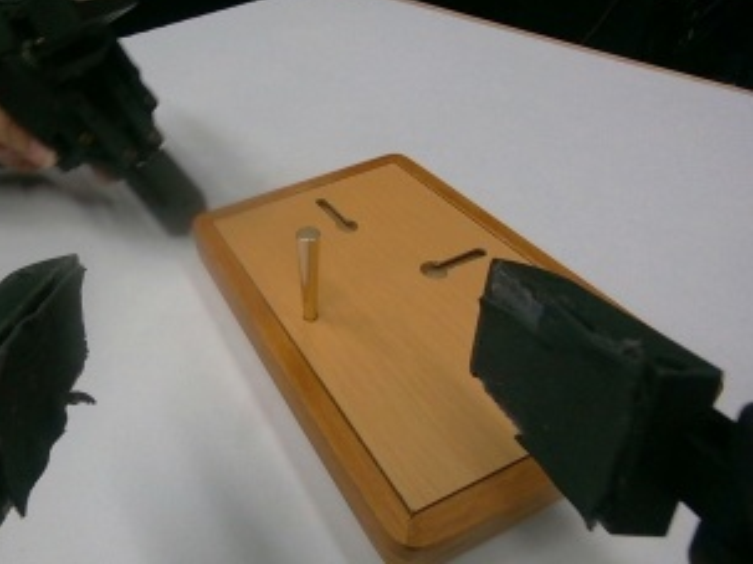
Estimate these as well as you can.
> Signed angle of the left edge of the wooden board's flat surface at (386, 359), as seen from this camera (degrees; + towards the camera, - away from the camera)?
8
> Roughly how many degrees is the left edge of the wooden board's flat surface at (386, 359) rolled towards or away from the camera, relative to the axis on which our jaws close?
6 degrees away
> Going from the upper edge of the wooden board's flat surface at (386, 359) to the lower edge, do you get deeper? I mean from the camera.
no
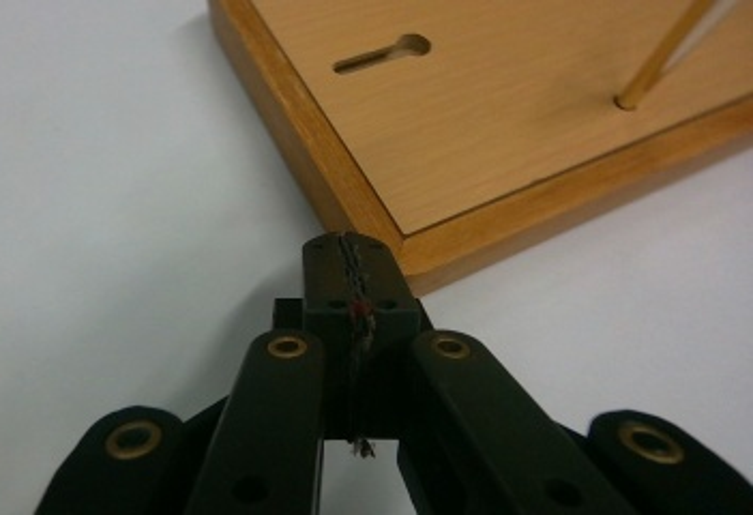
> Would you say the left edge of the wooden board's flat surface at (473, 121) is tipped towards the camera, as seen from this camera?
yes
